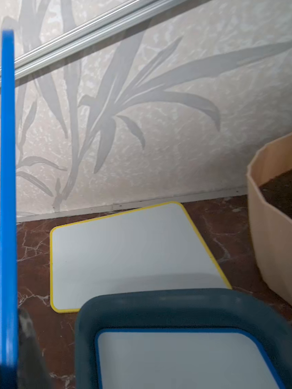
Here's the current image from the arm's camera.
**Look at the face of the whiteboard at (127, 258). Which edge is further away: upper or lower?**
the upper edge

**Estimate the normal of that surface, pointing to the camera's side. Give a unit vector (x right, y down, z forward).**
x=-0.10, y=-0.70, z=-0.71

